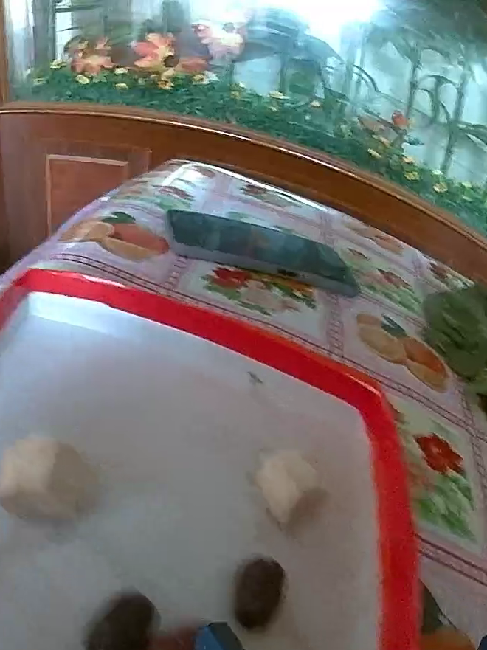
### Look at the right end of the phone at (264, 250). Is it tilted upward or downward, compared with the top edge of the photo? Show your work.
Ends: right (361, 281); left (165, 229)
Result: Down.

